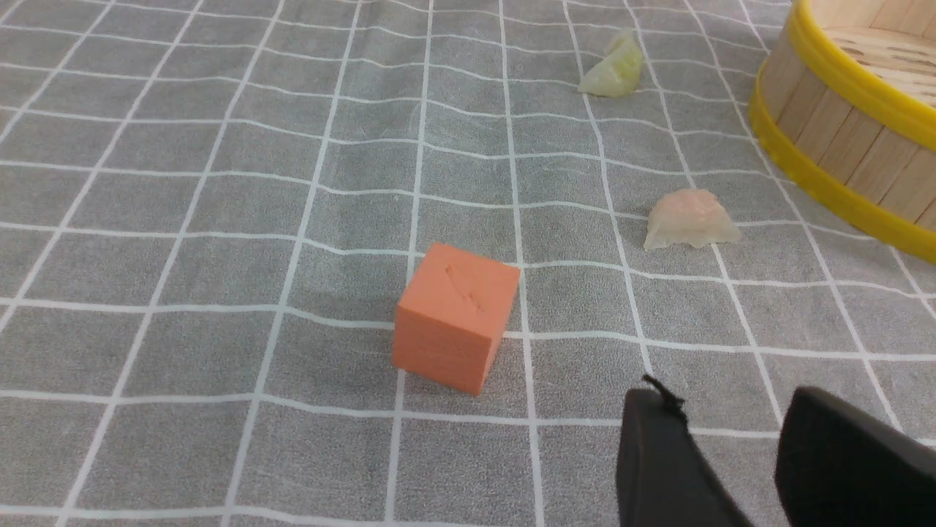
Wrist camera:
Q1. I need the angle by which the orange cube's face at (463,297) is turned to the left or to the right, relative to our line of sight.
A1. Right by 10 deg

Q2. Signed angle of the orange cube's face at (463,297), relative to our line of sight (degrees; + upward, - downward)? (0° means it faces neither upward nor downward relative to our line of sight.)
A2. 42

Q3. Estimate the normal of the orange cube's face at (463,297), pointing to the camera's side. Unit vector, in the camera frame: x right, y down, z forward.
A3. [0.13, -0.71, -0.70]

